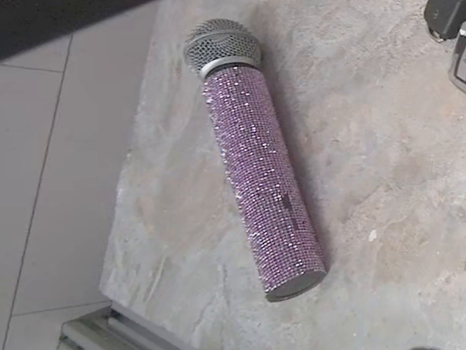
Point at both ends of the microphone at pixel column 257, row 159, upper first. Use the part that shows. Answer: column 214, row 19 and column 298, row 294
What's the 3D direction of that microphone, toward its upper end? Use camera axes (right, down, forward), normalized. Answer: [-0.23, -0.82, 0.53]
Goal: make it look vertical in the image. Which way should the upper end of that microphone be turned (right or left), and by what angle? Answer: turn it 17° right
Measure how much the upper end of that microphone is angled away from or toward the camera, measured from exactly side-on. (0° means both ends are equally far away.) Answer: 34° away
